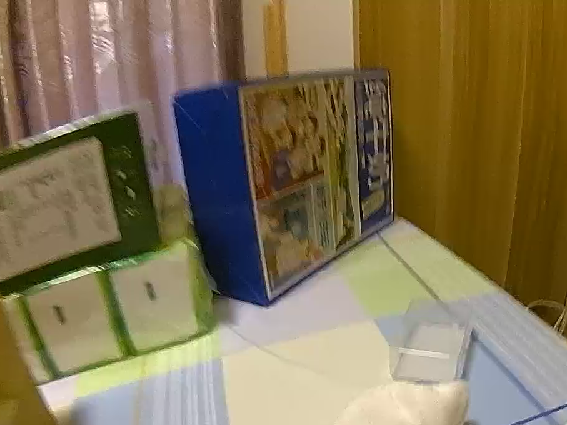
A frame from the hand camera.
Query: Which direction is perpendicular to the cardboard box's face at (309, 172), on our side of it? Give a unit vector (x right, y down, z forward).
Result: [0.77, 0.09, -0.64]
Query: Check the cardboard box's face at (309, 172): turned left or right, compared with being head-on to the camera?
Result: right
